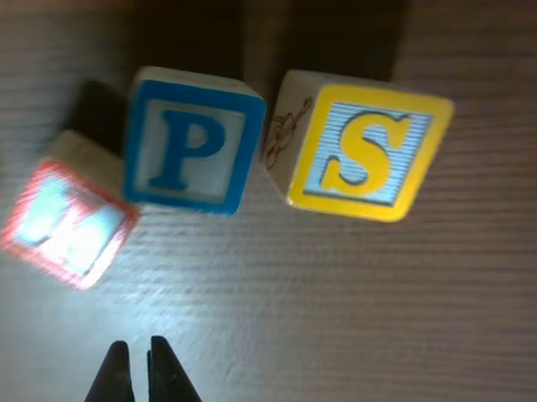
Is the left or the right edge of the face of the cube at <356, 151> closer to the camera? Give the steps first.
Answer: Normal (right, down, forward): [0.23, 0.38, -0.90]
Result: Left
